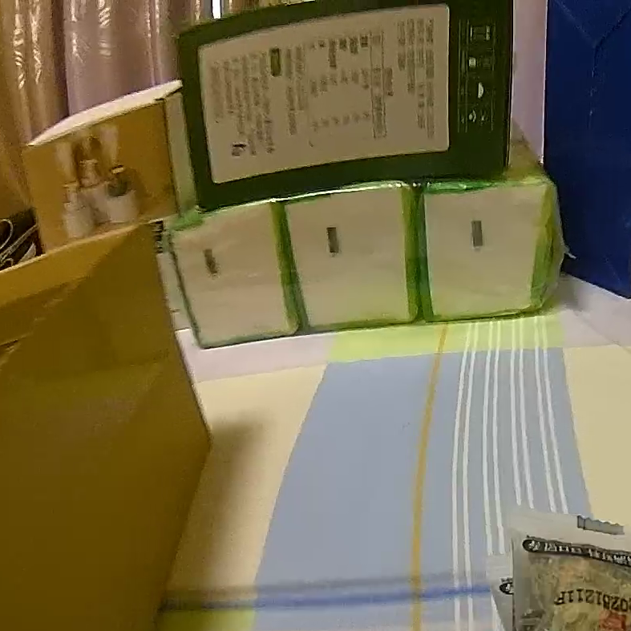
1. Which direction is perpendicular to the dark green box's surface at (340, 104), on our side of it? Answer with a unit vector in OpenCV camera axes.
(-0.19, 0.45, -0.88)
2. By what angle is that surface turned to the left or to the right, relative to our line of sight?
to the left by 11°
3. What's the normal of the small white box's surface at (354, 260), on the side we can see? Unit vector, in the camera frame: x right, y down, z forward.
(-0.19, 0.45, -0.87)
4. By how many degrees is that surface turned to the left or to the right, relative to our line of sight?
to the left by 9°
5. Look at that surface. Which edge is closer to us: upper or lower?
the upper edge
